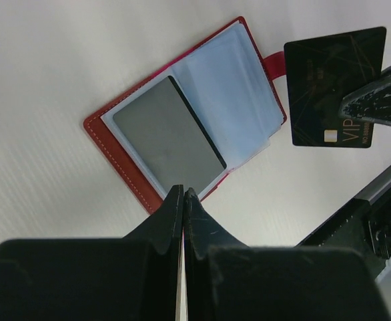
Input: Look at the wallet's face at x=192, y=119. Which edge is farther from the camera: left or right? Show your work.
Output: Normal (right, down, forward): (0.49, 0.07, -0.87)
Result: right
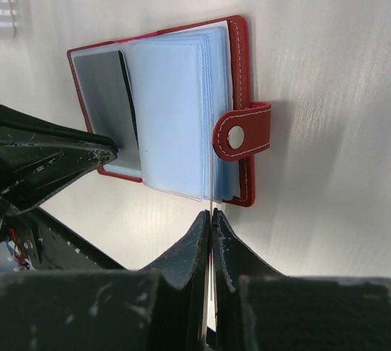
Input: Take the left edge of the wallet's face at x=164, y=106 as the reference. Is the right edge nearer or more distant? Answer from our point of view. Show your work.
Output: Normal (right, down, forward): (-0.62, 0.29, -0.73)
Result: nearer
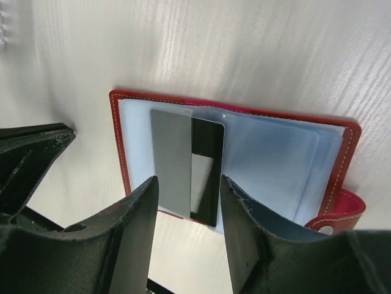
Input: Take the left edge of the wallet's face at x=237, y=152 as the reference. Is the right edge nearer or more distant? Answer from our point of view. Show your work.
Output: Normal (right, down, forward): (-0.32, 0.44, -0.84)
Result: nearer
